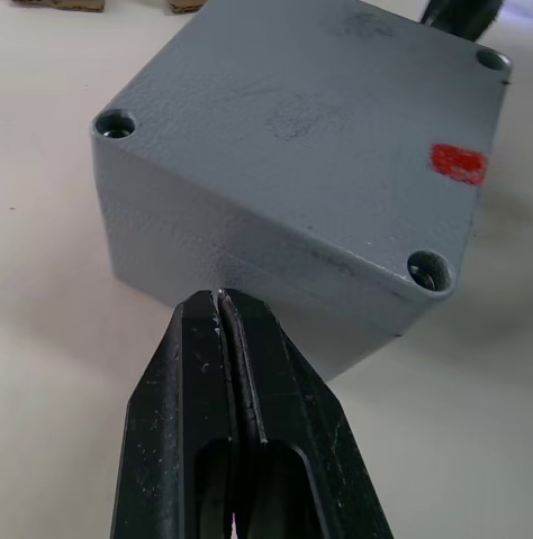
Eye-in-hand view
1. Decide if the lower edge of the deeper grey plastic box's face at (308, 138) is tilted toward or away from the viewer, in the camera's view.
toward
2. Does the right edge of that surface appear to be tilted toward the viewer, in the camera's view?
no
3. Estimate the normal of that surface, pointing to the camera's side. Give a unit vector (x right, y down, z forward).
(0.32, -0.49, -0.81)
